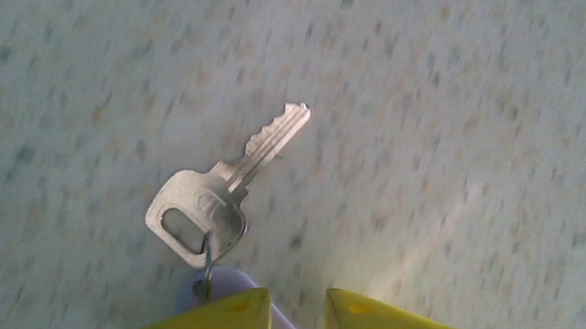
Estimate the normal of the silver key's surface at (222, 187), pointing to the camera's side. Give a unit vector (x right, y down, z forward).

[0.12, -0.06, -0.99]

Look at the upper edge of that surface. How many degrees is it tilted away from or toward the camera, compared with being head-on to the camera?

0°

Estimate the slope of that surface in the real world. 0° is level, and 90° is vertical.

0°

